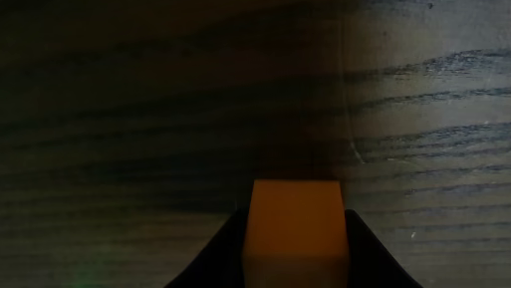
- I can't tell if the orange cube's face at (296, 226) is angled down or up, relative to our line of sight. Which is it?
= Up
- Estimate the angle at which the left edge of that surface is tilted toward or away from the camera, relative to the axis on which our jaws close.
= Toward by 2 degrees
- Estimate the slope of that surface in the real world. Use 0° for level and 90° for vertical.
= 82 degrees
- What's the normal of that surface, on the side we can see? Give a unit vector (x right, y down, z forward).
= [-0.06, -0.75, -0.66]
